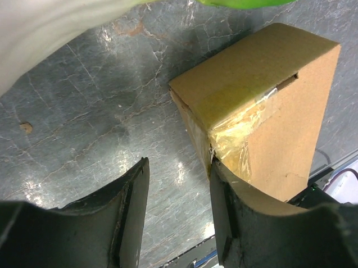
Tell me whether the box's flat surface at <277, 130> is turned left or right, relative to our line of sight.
right
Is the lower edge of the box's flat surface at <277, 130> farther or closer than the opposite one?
farther
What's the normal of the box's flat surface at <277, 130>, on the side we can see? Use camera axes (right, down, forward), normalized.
[0.45, 0.57, -0.69]
